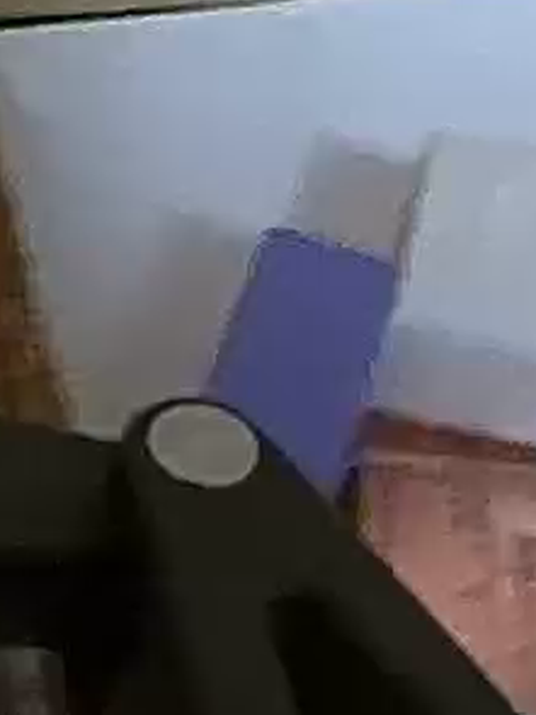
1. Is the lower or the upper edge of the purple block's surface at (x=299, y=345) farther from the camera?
upper
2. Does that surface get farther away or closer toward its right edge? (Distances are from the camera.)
farther away
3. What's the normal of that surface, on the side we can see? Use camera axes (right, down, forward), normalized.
[0.29, -0.59, -0.75]
